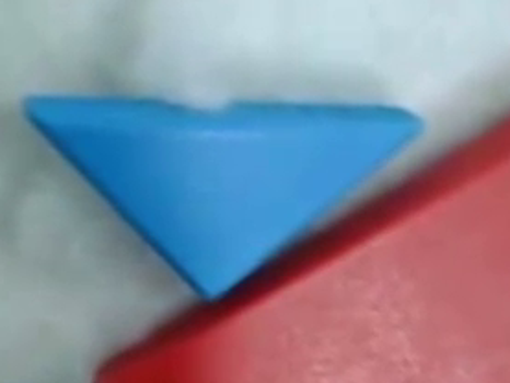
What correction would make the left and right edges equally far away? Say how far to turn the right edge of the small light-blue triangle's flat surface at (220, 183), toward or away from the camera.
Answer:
Turn it 14 degrees toward the camera
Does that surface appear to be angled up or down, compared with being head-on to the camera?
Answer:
Down
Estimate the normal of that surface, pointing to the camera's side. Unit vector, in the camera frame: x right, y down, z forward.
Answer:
[0.27, 0.32, -0.91]
